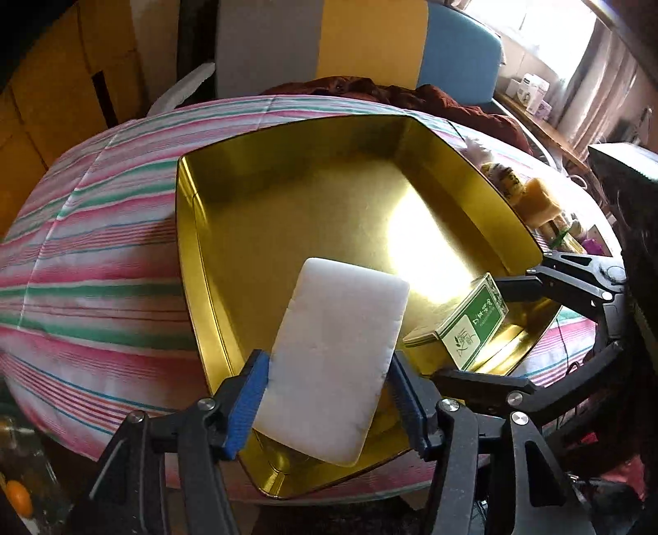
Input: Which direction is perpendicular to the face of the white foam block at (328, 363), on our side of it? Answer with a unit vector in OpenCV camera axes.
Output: [-0.17, -0.41, -0.89]
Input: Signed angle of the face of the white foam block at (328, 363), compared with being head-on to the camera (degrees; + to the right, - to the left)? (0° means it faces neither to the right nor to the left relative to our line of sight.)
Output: -10
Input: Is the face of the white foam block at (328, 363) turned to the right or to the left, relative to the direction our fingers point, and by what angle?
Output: Left by 14 degrees
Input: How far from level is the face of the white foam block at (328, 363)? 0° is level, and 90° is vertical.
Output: 16 degrees
